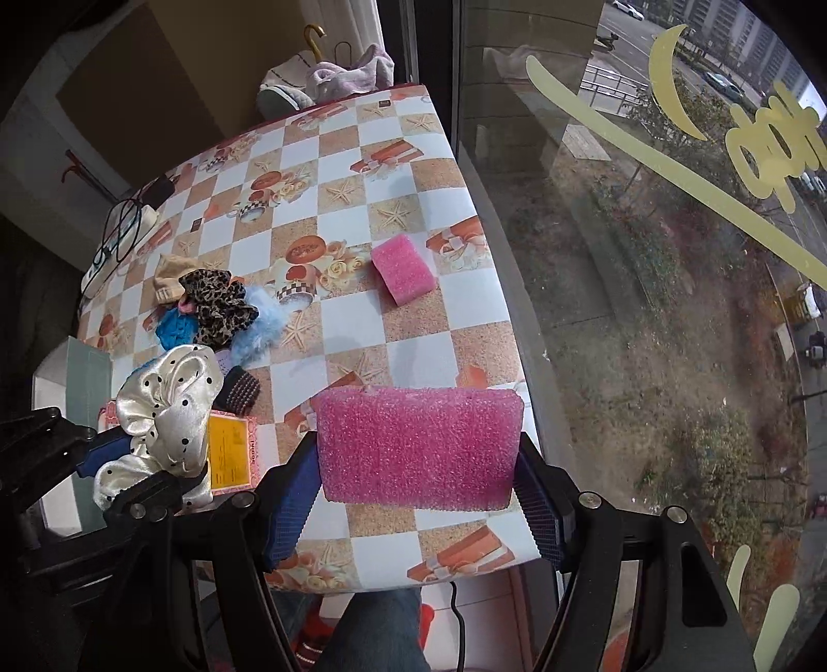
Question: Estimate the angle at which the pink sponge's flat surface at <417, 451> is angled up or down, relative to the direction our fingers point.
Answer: 9 degrees up

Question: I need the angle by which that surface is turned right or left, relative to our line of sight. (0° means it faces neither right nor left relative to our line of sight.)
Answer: 6 degrees left

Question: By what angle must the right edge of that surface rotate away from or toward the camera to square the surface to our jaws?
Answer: Turn it 6 degrees away from the camera

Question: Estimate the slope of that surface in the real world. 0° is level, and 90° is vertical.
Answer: 20 degrees

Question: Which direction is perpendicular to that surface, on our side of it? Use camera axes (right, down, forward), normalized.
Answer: x=-0.11, y=0.05, z=-0.99

